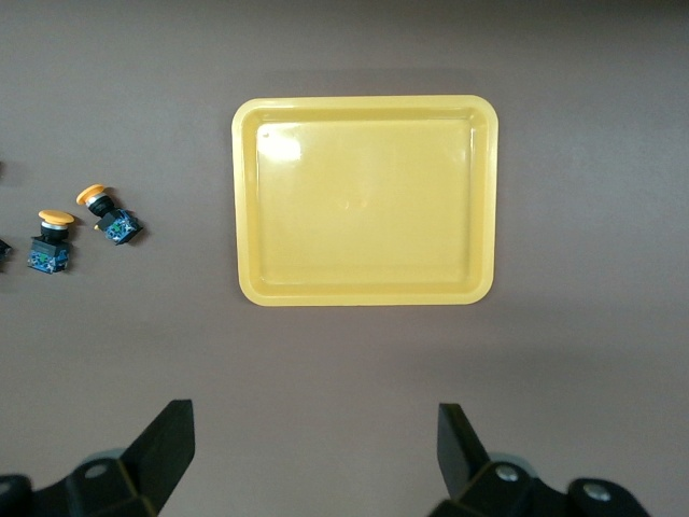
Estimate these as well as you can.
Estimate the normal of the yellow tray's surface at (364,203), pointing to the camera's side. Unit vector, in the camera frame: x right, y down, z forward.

(-0.02, 0.13, -0.99)

